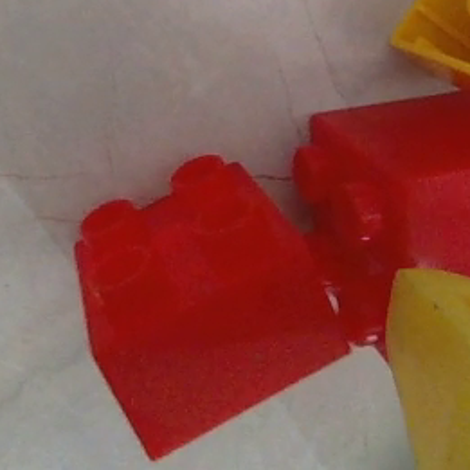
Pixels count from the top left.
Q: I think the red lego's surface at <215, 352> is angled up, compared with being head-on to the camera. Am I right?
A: No.
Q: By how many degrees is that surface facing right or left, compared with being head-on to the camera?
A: Right by 17°.
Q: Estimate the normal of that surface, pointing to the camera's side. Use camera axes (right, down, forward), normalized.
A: (0.28, 0.38, -0.88)
